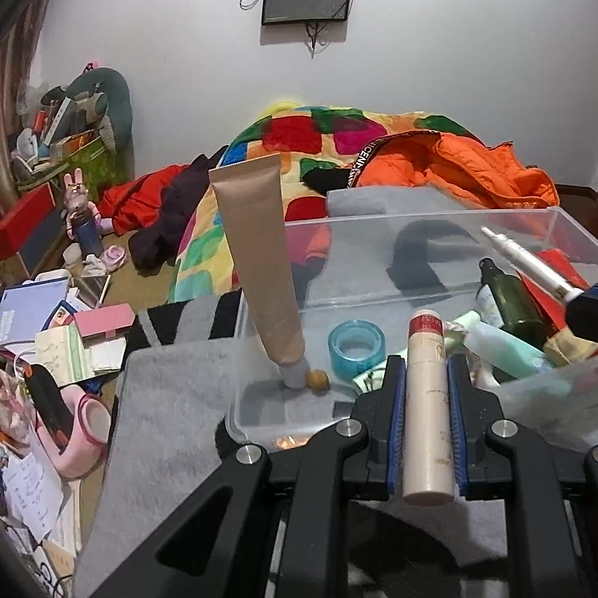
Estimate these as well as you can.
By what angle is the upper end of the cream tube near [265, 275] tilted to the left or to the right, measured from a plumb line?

To the left by 1 degree.

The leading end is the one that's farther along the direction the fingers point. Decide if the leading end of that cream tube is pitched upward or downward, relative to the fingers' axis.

Downward.

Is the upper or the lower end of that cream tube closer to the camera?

The upper end.

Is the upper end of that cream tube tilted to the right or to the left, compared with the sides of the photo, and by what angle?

To the left by 14 degrees.

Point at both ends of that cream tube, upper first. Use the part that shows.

[244, 159] and [299, 387]

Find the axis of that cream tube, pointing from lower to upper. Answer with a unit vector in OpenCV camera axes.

[-0.17, -0.80, -0.58]

